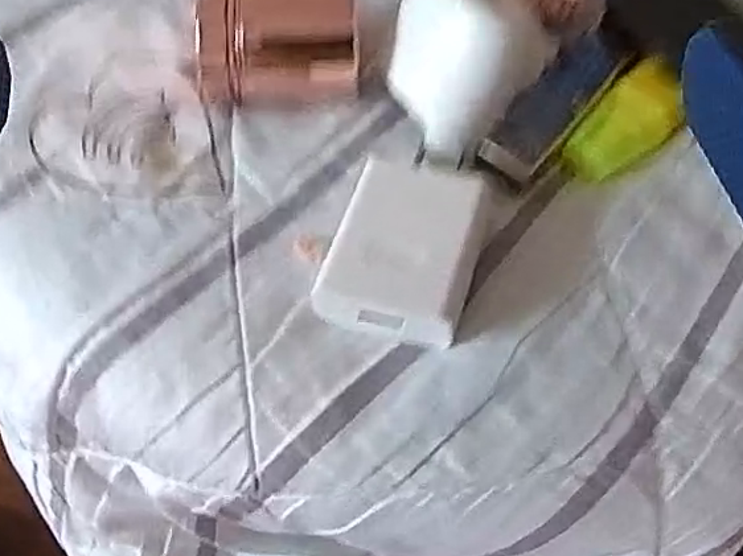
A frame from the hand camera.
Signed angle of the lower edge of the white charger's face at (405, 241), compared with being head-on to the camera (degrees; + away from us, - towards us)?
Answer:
-27
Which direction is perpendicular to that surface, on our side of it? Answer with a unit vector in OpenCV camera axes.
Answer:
[-0.04, -0.41, -0.91]
